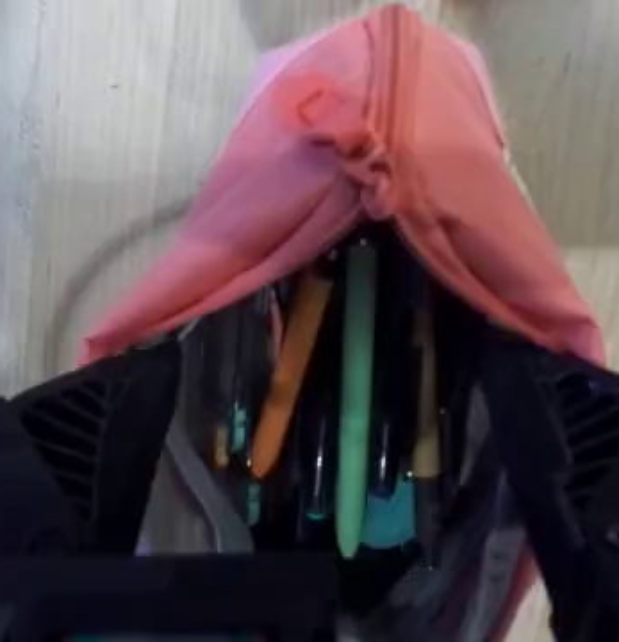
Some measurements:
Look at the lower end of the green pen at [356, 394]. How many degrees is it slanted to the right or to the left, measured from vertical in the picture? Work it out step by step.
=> Ends: lower [349, 557]; upper [362, 241]
Result: to the left by 2°
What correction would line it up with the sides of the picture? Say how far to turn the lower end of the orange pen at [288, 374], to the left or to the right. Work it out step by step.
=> Ends: lower [257, 477]; upper [318, 274]
Result: turn it to the right by 17°
